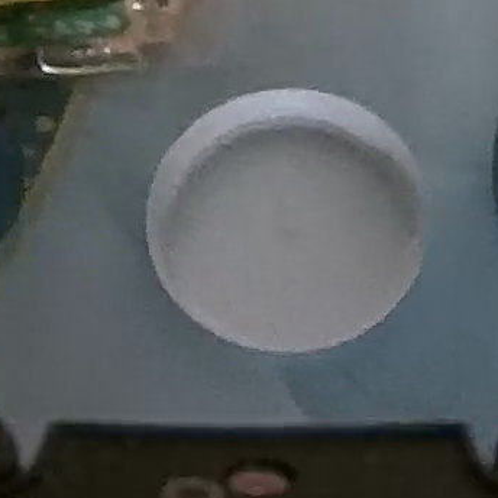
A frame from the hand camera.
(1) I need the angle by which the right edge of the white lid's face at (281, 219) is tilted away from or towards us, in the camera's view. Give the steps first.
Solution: Normal (right, down, forward): [-0.04, 0.04, -1.00]
Result: towards by 1 degree
